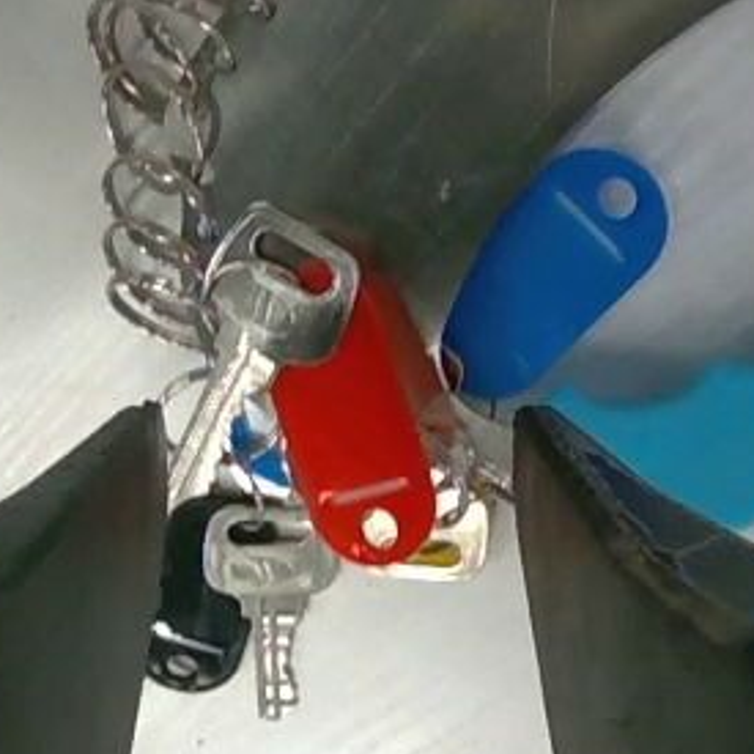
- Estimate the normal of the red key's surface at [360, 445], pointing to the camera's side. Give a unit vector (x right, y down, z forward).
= x=-0.17, y=0.18, z=-0.97
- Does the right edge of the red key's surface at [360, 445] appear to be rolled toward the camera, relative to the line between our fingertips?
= Yep.
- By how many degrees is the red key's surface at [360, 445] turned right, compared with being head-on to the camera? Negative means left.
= -11
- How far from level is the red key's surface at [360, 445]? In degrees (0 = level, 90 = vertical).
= 15 deg.
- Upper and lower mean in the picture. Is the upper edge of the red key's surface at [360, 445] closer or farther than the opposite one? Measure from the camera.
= Closer.
